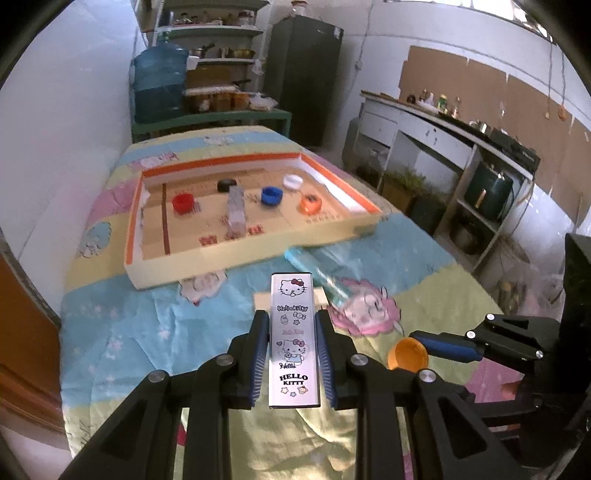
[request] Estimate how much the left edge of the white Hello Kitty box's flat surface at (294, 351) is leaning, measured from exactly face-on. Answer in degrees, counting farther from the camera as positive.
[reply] -3
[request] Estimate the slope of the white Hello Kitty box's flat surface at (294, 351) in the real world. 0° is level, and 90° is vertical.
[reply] 15°
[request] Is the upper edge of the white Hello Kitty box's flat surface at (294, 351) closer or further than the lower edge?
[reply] further
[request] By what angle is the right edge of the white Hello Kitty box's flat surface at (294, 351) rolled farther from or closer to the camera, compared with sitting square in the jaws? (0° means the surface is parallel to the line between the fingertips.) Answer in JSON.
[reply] {"direction": "farther", "degrees": 2}
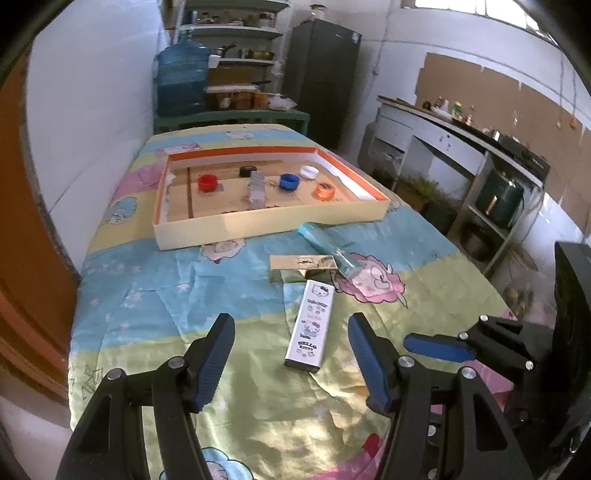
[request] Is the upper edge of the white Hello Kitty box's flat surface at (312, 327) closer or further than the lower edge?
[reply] further
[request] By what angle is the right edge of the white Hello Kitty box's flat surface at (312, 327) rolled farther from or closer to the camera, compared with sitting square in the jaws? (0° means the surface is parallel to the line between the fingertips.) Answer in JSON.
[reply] {"direction": "farther", "degrees": 6}
